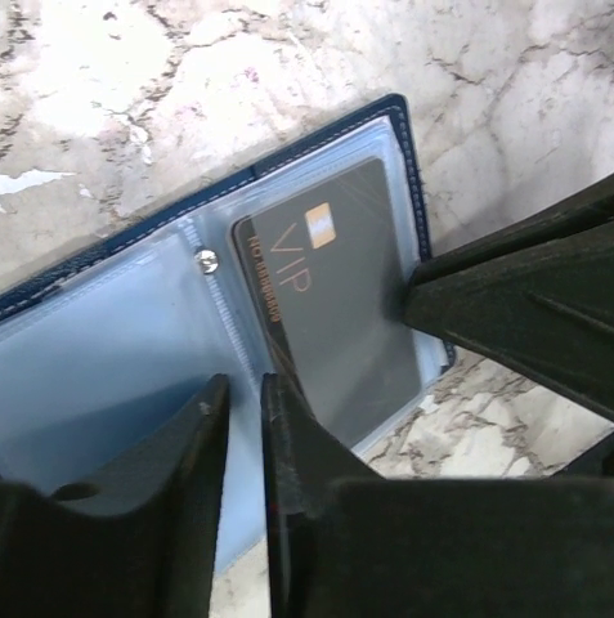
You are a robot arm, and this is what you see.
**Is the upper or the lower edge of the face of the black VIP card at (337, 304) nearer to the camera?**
the upper edge

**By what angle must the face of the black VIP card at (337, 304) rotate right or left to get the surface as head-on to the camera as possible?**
turn it left by 41 degrees

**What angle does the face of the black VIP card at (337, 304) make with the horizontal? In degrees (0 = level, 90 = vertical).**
1 degree

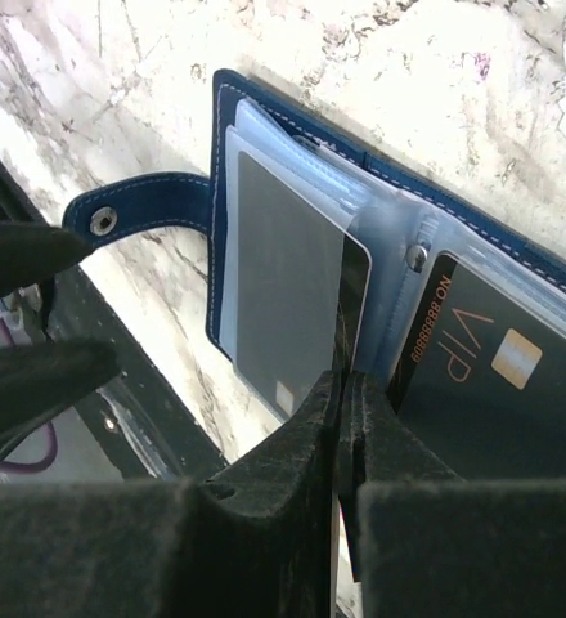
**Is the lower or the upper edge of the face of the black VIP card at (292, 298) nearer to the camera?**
the upper edge

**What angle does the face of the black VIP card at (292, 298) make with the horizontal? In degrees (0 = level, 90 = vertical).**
5 degrees

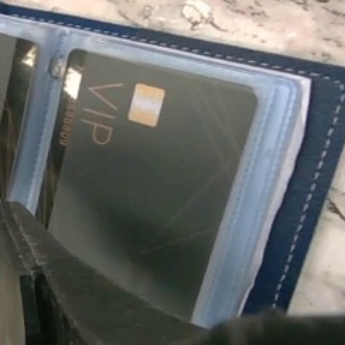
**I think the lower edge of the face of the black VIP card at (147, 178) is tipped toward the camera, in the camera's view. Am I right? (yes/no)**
no

